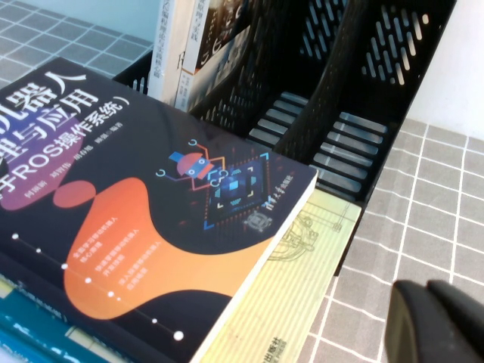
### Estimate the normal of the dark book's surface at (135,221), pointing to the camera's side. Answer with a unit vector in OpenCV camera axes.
[0.09, -0.69, -0.72]

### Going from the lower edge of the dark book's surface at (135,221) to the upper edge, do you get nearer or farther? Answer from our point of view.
Farther

